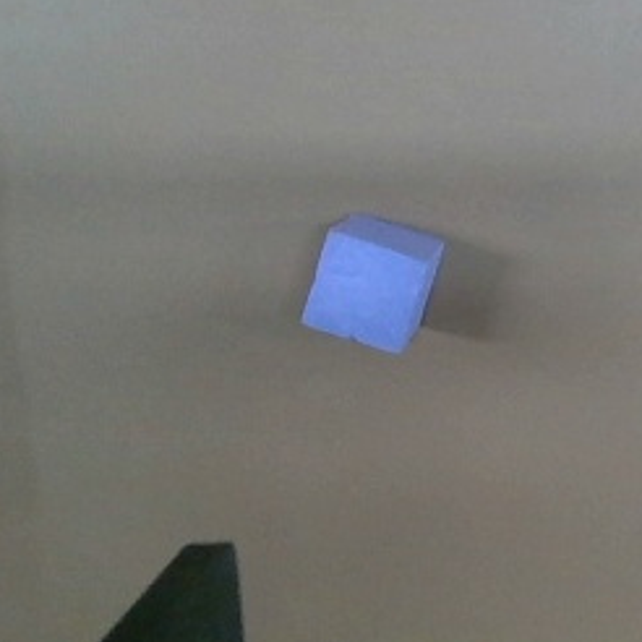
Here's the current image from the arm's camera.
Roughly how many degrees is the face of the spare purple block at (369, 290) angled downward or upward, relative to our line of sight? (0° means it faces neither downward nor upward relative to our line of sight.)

14° down

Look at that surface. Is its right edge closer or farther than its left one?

Closer

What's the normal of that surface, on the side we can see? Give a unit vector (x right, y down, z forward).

x=-0.29, y=0.26, z=-0.92

